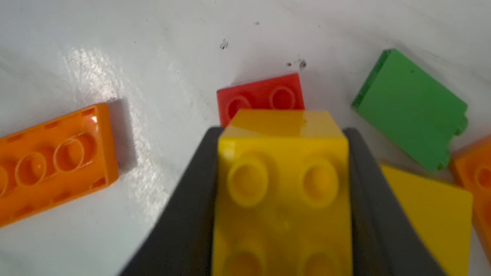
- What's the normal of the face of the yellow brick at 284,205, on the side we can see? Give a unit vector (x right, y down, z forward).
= (-0.09, 0.18, -0.98)
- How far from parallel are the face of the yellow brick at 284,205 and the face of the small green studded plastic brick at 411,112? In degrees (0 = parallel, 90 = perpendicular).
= 1 deg
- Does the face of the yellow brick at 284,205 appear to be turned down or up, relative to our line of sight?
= Down
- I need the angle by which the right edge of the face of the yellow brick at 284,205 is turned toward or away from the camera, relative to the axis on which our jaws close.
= 0 deg
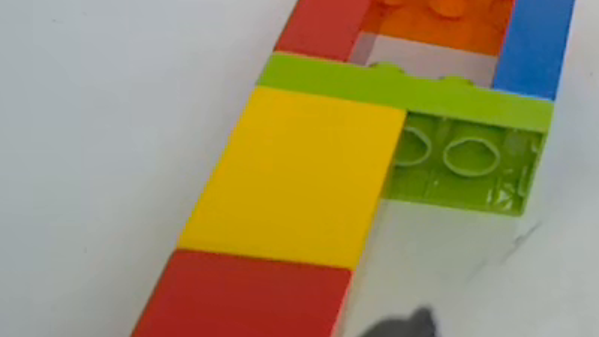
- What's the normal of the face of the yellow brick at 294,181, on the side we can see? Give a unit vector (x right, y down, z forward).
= (0.04, -0.60, -0.80)
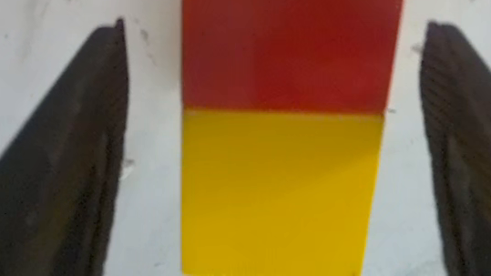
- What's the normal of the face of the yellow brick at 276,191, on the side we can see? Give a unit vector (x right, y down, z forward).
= (-0.01, 0.80, -0.60)
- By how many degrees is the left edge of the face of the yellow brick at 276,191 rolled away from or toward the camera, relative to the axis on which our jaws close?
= Toward by 2 deg
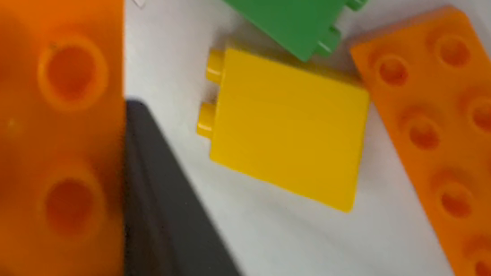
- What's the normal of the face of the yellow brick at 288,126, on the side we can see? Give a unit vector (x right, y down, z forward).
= (-0.02, 0.35, -0.94)
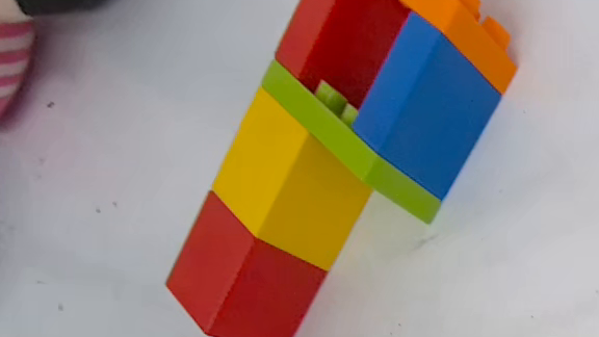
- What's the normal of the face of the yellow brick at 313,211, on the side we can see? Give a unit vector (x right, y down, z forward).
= (0.47, 0.42, -0.78)
